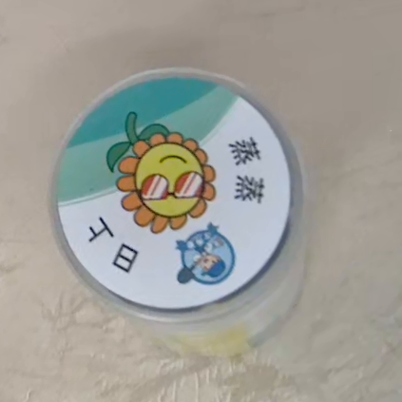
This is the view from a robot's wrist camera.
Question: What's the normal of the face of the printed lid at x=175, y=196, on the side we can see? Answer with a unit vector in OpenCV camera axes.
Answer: [-0.12, -0.31, -0.94]

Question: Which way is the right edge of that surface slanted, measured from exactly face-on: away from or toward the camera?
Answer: toward

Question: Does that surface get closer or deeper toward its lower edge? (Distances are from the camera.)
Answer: closer

